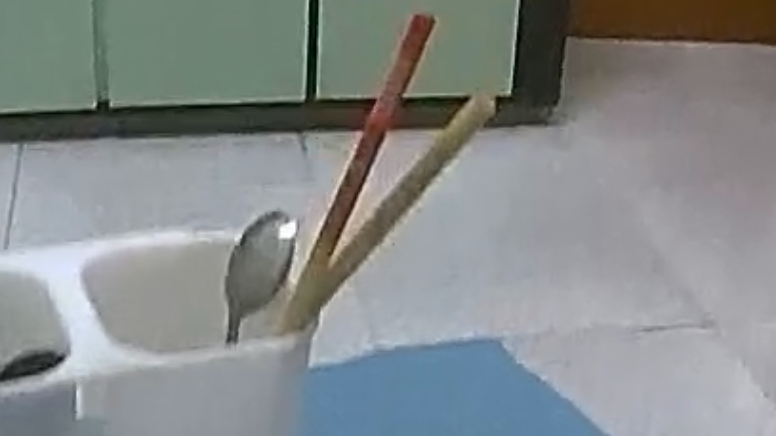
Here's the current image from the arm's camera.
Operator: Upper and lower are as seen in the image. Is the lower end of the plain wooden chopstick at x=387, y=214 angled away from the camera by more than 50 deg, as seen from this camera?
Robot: no
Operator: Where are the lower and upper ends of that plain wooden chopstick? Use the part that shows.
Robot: x=282, y=331 and x=490, y=96
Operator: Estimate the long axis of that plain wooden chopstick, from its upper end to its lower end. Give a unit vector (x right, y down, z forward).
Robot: x=-0.60, y=0.67, z=0.43
